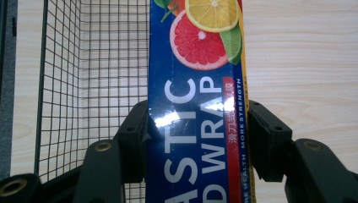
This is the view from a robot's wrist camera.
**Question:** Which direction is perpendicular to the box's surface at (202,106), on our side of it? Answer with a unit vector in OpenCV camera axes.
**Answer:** [0.00, -0.18, -0.98]

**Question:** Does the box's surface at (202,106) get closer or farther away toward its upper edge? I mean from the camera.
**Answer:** Farther away

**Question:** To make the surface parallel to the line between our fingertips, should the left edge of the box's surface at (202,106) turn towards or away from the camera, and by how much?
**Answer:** 0°

